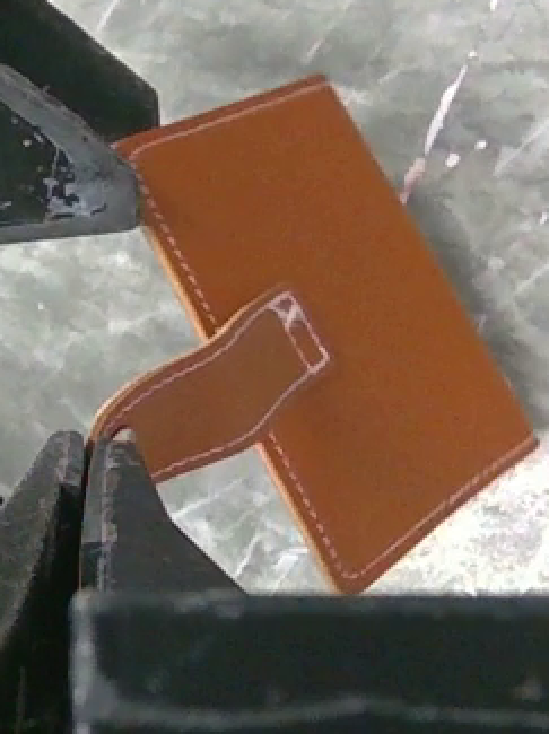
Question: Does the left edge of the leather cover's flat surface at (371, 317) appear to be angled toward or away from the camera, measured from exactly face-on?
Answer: Toward

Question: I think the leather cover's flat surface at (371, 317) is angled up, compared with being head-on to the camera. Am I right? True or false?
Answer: True

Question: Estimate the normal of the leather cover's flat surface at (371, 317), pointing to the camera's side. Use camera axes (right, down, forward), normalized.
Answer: (0.61, -0.24, -0.76)

